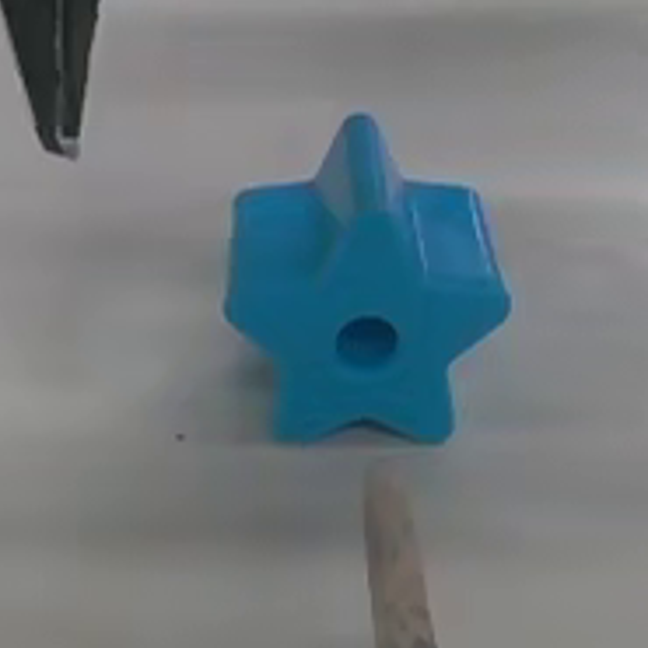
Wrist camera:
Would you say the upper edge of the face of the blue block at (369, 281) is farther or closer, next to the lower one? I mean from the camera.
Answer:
Closer
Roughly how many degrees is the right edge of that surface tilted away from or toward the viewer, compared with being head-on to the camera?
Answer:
1 degree away
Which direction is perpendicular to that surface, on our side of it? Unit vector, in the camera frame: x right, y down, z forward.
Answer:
[-0.01, 0.48, -0.88]
